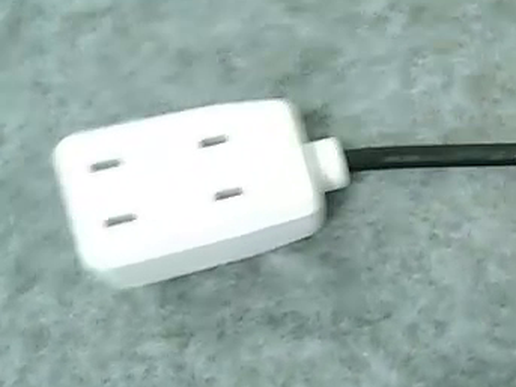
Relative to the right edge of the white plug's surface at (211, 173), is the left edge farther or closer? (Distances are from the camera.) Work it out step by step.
Normal (right, down, forward): [-0.10, -0.29, -0.95]
Result: Farther

